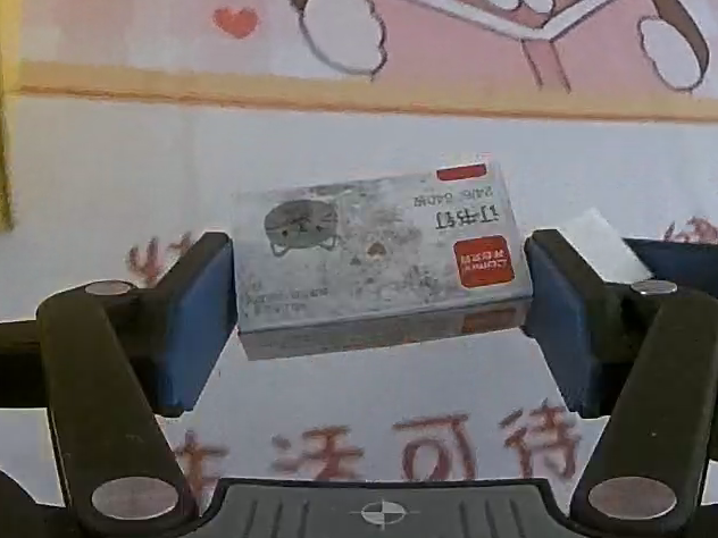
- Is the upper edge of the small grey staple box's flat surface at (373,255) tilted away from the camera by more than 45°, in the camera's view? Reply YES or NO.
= NO
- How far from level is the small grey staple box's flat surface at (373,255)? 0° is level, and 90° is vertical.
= 16°
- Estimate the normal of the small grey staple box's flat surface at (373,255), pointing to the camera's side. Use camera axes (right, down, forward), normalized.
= (-0.01, -0.46, -0.89)
